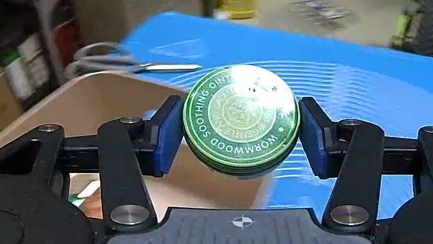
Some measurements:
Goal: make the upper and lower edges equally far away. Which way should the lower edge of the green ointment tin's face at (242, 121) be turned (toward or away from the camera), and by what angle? Turn it away from the camera by 20 deg
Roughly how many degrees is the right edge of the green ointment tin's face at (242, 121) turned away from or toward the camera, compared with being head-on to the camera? 0 deg
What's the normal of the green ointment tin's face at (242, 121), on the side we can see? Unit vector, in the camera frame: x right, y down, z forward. (-0.07, -0.33, -0.94)
